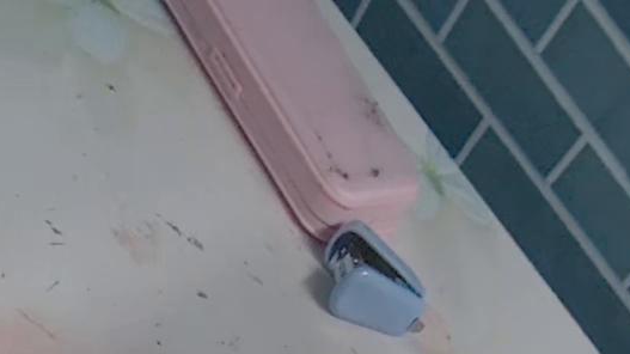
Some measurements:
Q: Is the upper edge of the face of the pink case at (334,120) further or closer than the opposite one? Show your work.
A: Normal (right, down, forward): (0.51, -0.72, -0.47)
Result: Further
